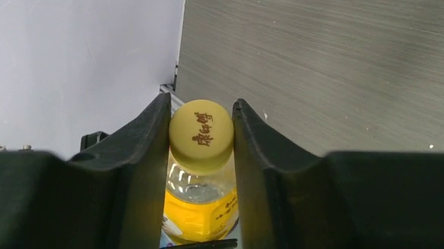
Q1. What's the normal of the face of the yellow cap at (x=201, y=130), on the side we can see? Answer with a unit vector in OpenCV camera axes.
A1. [0.10, -0.46, -0.88]

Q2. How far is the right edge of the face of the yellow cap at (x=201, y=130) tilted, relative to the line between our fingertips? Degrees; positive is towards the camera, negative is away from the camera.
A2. -3

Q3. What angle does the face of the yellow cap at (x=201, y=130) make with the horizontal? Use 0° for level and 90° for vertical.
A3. 68°.

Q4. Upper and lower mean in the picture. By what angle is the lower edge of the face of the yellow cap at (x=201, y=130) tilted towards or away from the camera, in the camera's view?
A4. 26° towards.

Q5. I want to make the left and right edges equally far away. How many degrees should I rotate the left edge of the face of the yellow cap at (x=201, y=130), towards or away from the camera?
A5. Turn it 3° away from the camera.

